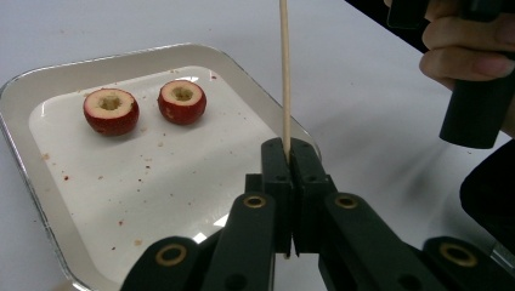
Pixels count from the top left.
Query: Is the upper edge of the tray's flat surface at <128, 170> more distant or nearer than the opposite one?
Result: More distant.
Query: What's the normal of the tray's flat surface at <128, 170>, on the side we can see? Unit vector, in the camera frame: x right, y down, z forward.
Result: [0.26, -0.61, -0.74]
